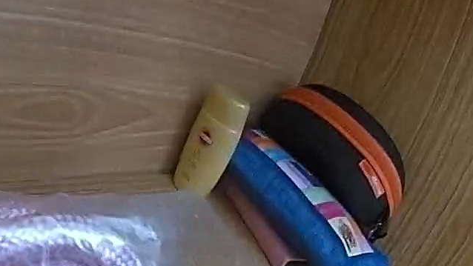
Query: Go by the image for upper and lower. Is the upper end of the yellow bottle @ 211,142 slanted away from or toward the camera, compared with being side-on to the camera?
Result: Toward.
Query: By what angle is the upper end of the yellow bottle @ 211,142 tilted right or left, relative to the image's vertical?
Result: Right by 23°.
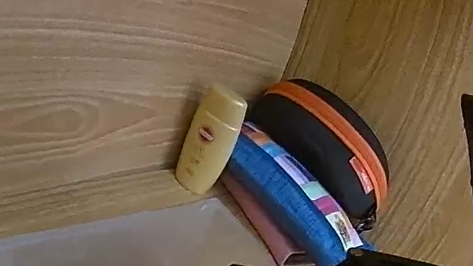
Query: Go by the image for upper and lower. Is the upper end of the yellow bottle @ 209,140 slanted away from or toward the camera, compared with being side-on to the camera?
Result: Toward.
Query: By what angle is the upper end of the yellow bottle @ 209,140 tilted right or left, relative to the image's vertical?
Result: Right by 21°.
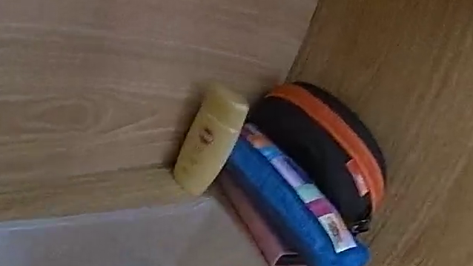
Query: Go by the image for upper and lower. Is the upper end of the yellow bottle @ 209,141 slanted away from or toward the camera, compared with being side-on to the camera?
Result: Toward.
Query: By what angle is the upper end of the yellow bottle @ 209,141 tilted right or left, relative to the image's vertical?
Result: Right by 25°.
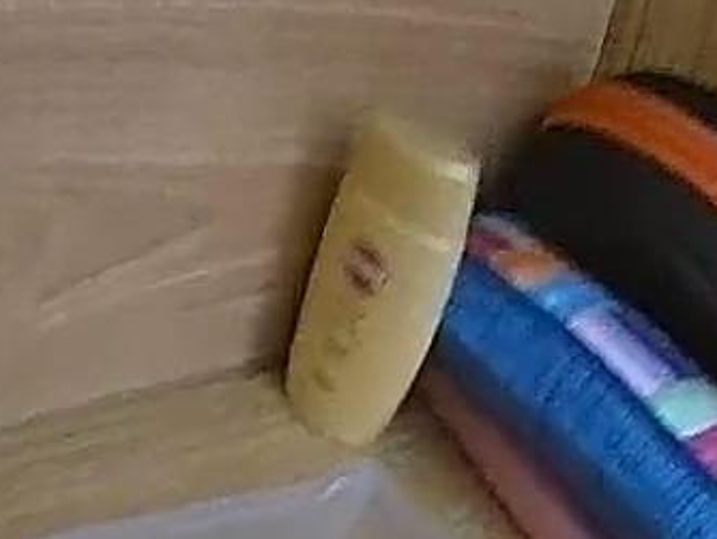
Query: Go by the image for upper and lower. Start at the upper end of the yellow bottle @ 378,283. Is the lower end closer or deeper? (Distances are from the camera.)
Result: Deeper.
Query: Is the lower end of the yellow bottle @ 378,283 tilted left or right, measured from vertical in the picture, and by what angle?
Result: Left by 17°.
